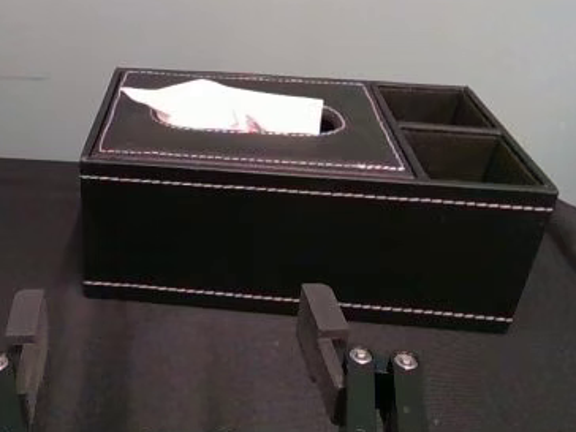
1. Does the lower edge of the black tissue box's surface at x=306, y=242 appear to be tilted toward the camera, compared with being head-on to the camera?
nope
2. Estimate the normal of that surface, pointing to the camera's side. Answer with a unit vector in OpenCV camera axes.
[0.08, 0.59, -0.80]
